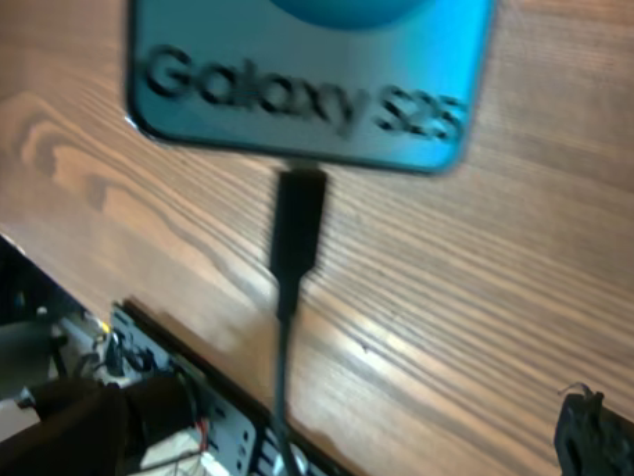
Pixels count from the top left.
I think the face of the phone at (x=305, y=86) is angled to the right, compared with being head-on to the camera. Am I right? yes
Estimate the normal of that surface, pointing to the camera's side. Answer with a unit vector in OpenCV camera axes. [0.19, 0.28, -0.94]
